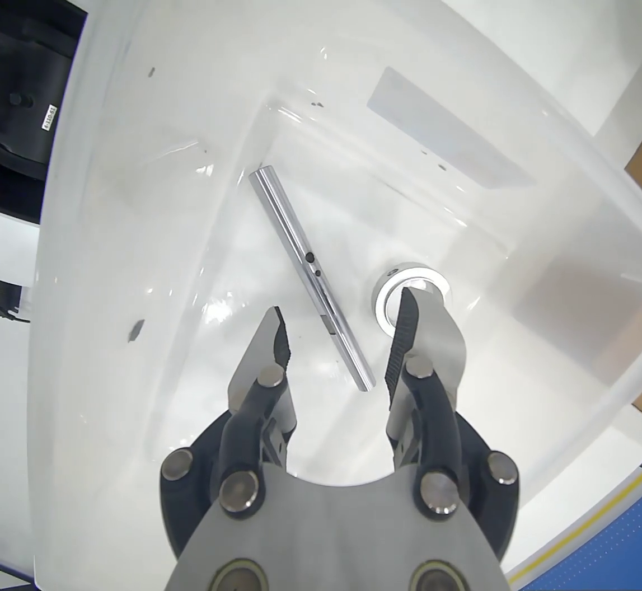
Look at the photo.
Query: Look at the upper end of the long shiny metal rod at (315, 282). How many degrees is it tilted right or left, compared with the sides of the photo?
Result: left by 27°
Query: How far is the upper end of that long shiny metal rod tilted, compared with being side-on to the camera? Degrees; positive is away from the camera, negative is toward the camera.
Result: -18
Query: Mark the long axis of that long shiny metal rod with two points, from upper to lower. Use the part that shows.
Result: (257, 168) and (369, 390)
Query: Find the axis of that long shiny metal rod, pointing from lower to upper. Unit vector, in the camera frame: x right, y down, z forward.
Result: [-0.43, -0.85, -0.31]
